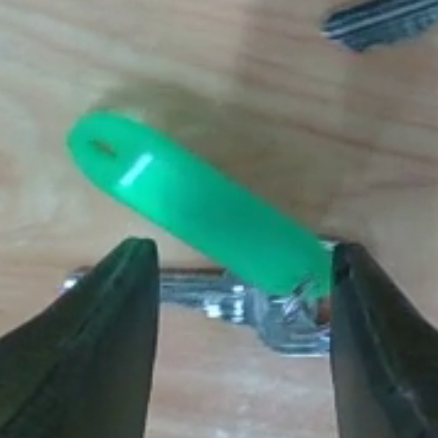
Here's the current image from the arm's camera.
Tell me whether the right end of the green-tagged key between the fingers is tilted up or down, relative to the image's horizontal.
down
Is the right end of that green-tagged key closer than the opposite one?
no
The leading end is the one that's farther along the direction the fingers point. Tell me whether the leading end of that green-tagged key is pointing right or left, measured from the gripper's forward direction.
left
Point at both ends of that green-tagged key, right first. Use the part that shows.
[331, 288] and [75, 125]
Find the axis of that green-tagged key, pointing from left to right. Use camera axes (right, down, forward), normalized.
x=0.82, y=0.52, z=0.22
